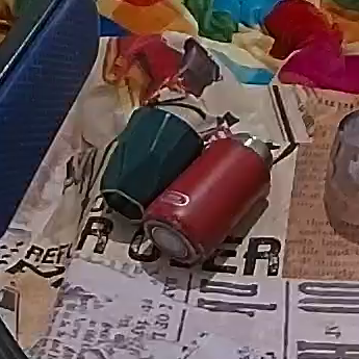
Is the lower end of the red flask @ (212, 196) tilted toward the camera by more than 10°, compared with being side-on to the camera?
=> yes
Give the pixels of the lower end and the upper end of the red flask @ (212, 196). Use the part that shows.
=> (162, 253) and (262, 139)
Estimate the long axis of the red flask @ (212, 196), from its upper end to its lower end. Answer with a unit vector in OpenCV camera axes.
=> [-0.58, 0.63, -0.52]
